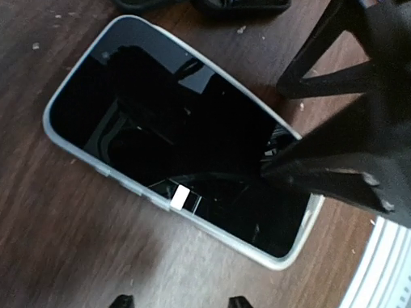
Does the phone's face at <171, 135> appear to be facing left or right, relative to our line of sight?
right

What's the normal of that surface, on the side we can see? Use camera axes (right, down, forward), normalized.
[0.44, -0.04, -0.90]

